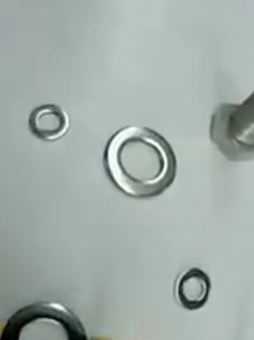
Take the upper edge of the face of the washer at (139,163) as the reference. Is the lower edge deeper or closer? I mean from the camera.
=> closer
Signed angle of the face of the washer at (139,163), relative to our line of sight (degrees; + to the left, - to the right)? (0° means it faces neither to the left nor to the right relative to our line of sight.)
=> -19
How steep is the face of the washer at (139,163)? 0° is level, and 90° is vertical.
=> 0 degrees
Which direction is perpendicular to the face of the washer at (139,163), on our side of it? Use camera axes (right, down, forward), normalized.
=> (0.27, -0.35, -0.89)
